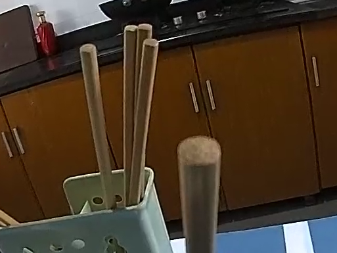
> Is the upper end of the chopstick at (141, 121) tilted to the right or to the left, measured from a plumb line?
to the right
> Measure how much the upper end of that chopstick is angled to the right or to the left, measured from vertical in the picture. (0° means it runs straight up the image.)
6 deg to the right
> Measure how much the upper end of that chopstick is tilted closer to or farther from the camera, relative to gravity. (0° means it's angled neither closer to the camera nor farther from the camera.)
25 deg closer to the camera
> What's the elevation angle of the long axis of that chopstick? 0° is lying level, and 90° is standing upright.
61 deg
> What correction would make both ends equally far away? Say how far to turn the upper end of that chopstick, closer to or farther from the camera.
turn it 41 deg farther from the camera
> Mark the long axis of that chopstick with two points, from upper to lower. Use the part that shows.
(151, 38) and (134, 205)
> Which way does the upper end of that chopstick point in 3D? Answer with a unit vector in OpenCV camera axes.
x=0.12, y=-0.77, z=-0.63
